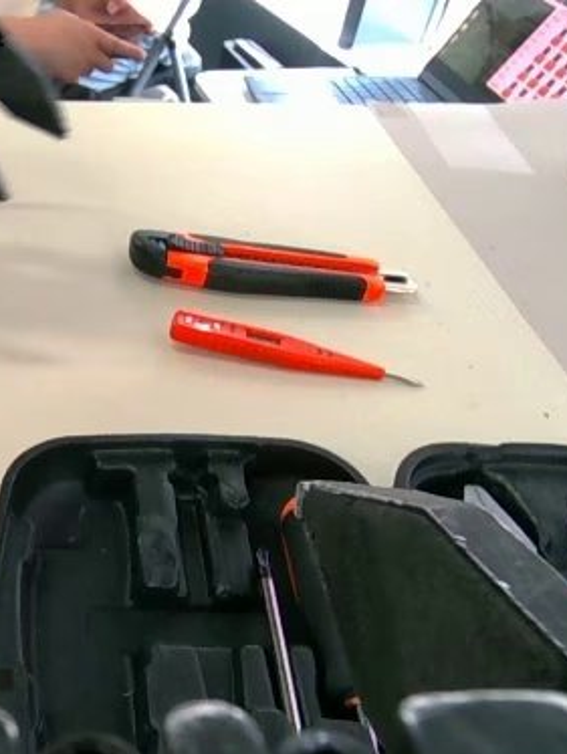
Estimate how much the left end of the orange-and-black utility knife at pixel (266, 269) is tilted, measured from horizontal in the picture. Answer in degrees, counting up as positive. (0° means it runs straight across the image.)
7
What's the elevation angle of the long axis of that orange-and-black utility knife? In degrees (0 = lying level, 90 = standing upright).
2 degrees
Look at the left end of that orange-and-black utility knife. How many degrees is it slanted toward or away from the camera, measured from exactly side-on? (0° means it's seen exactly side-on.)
toward by 13 degrees
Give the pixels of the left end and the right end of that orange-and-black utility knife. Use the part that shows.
(128, 252) and (416, 287)
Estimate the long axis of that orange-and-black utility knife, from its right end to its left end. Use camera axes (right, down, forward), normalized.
x=-0.96, y=-0.14, z=-0.26
